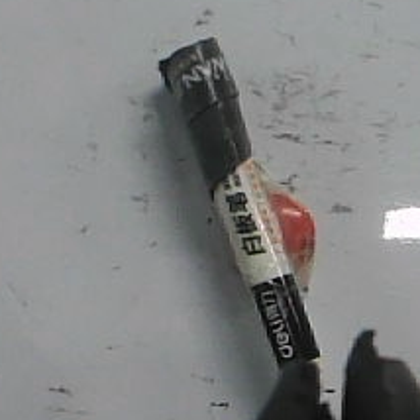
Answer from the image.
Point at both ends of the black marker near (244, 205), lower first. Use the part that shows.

(301, 363) and (187, 45)

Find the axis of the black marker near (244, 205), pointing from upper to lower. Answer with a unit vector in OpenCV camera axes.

[0.33, 0.94, -0.08]

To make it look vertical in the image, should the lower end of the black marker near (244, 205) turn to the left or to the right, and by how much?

turn it to the left by 20 degrees

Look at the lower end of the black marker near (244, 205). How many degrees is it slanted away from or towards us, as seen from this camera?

towards us by 4 degrees

